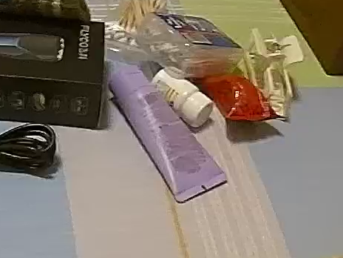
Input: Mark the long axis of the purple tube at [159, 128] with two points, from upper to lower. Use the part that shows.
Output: [111, 62] and [206, 195]
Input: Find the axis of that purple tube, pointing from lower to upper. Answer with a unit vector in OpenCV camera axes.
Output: x=-0.56, y=-0.77, z=0.30
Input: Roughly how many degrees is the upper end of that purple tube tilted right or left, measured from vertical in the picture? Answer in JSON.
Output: {"direction": "left", "degrees": 36}
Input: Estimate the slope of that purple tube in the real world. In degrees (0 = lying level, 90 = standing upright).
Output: 10 degrees
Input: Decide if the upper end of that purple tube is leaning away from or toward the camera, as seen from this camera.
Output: away
